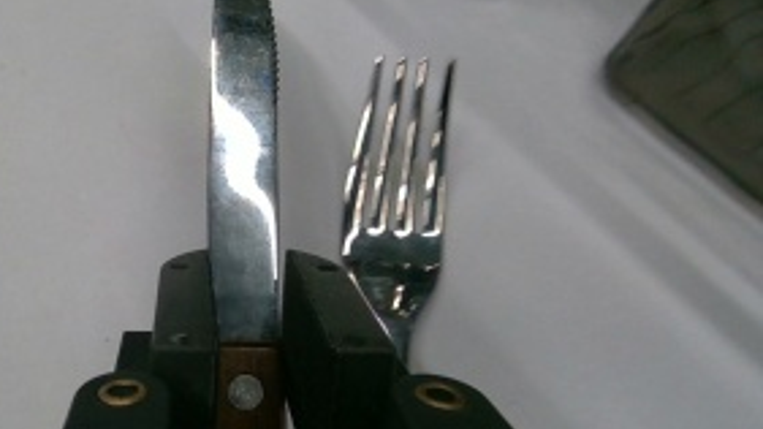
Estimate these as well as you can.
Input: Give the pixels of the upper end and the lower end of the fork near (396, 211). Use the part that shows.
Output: (397, 57) and (394, 361)
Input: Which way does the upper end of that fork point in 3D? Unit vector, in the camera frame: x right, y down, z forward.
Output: [0.01, -0.87, 0.48]
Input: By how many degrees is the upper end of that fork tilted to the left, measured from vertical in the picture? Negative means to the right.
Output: 0
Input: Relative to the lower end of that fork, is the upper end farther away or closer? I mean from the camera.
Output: Farther away.
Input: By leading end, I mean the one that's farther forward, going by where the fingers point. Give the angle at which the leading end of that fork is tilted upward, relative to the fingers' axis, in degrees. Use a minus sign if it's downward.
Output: 48
